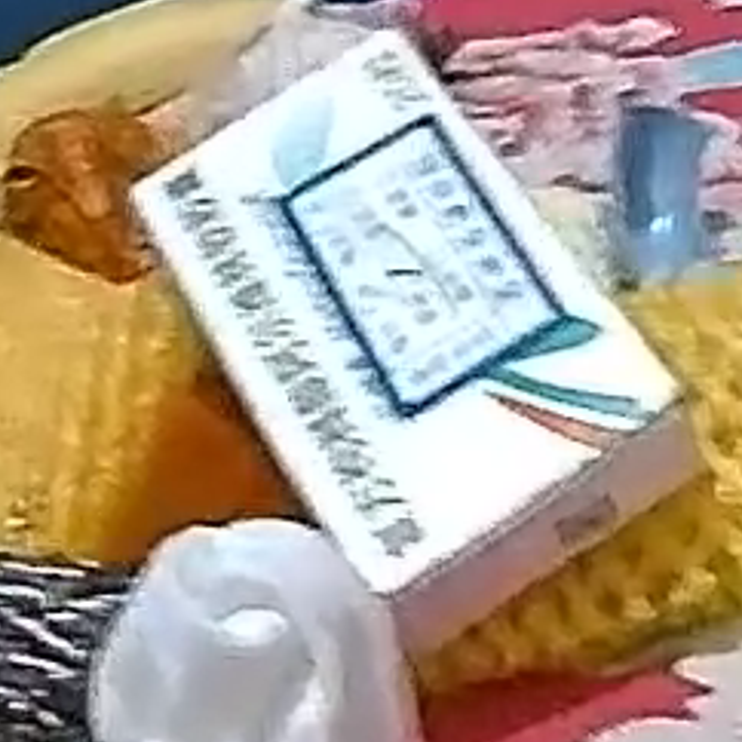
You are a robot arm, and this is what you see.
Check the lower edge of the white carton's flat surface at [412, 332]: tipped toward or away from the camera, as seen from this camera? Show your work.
Normal (right, down, forward): [-0.32, -0.51, -0.79]
Result: toward the camera

